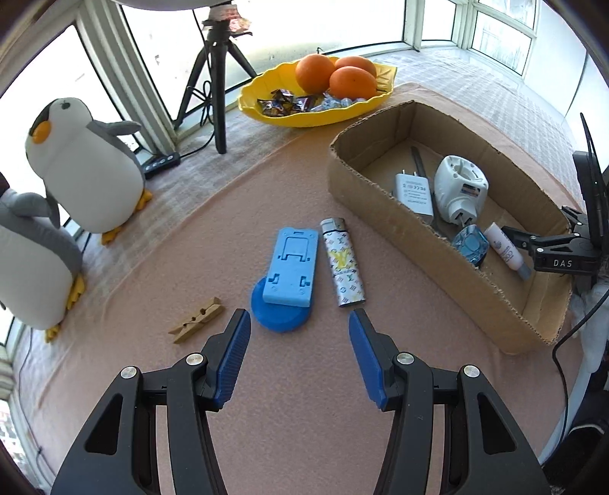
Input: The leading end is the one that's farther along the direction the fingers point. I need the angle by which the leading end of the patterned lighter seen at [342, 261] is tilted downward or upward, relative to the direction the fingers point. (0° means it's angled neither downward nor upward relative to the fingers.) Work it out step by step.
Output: Ends: upper [330, 217]; lower [353, 305]
Axis, lower to upper (right, down, forward): (-0.16, -0.86, 0.48)
Fingers: (-0.03, -0.24, 0.97)
Result: 47° up
